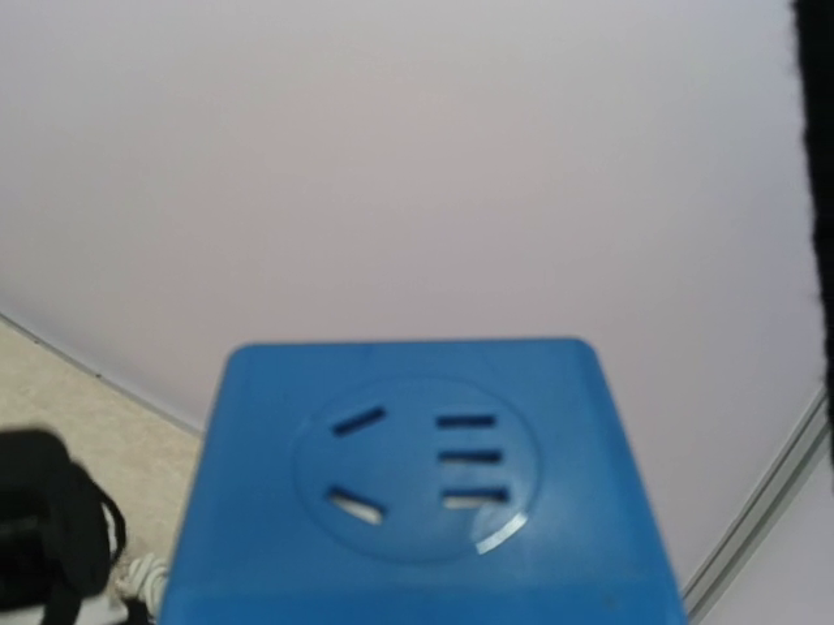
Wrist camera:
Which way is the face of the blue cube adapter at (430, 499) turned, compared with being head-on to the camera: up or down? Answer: up
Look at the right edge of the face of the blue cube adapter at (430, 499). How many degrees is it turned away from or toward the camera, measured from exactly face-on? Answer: away from the camera by 2 degrees
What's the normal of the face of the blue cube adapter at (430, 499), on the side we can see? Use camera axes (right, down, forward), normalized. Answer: (0.01, -0.78, -0.62)
